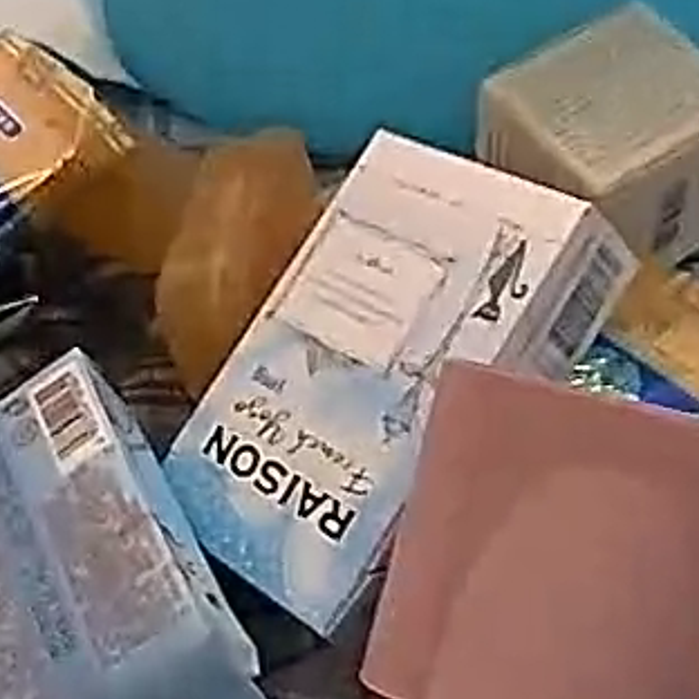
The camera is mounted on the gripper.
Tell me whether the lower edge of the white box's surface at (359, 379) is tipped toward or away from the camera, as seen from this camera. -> toward
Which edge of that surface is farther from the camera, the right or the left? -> left
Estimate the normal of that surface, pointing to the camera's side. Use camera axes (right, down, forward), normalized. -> [-0.54, -0.42, -0.73]
